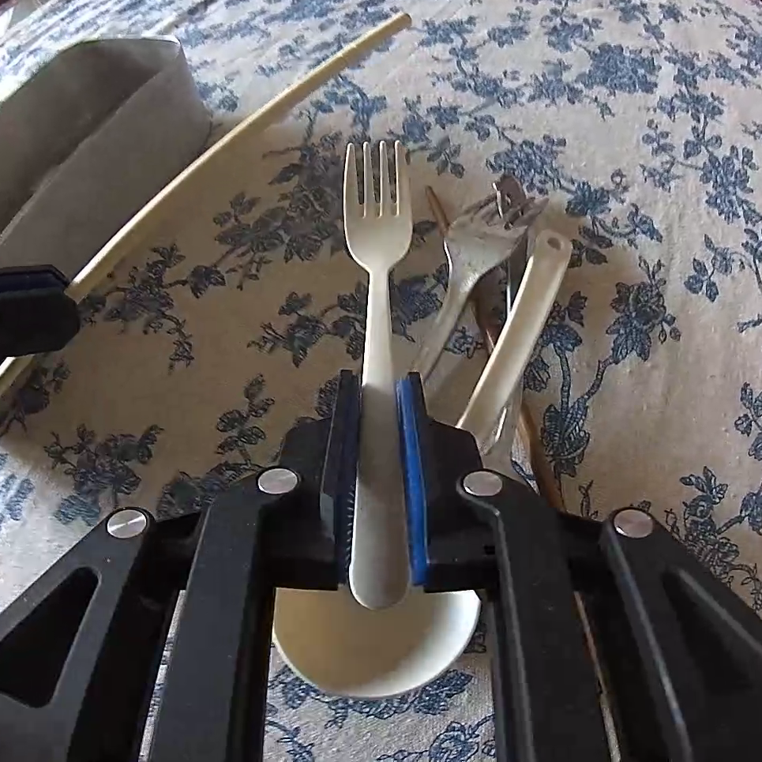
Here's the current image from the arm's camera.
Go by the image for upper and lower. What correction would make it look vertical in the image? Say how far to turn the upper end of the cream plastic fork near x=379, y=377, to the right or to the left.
0 degrees
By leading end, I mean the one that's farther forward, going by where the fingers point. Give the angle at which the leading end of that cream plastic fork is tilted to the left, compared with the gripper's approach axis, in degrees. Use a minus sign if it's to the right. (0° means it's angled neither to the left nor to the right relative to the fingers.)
0
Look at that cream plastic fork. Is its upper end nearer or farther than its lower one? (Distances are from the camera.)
farther
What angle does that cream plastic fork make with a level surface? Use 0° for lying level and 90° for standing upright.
15 degrees
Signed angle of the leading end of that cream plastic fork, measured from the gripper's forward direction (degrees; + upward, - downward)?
25
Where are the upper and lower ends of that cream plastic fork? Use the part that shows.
x=378, y=142 and x=381, y=609
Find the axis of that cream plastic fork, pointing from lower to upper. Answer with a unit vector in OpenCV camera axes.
x=-0.01, y=-0.80, z=0.59
